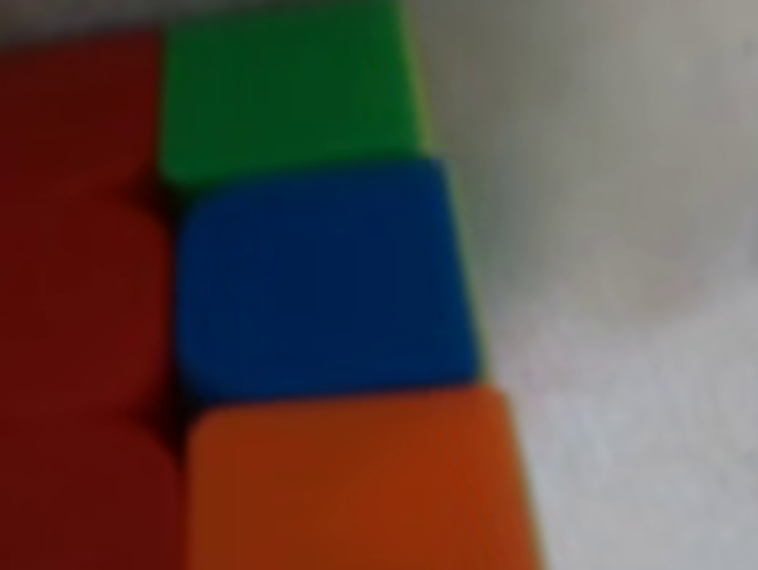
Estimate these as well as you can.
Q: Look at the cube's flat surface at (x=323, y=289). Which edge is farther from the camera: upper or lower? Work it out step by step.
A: Normal (right, down, forward): x=-0.04, y=-0.66, z=-0.75
Result: Upper
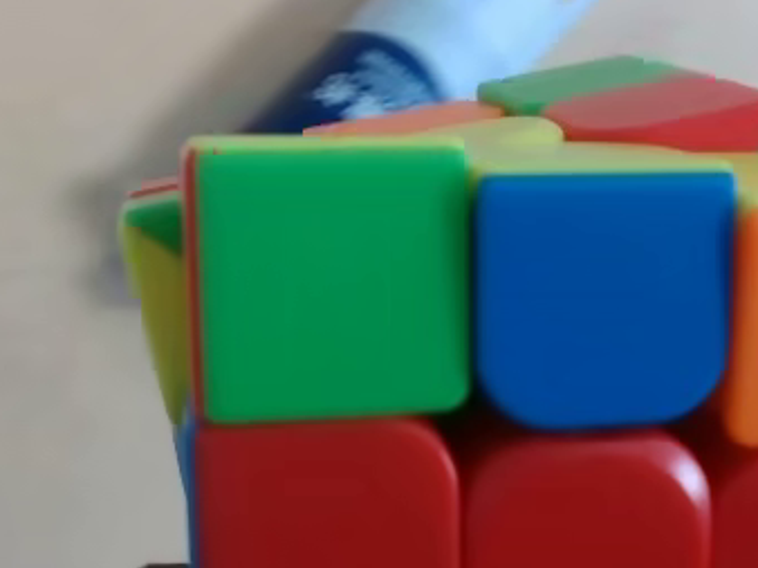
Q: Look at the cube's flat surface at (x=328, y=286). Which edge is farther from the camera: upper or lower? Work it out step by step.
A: Normal (right, down, forward): x=0.10, y=0.18, z=-0.98
Result: Lower
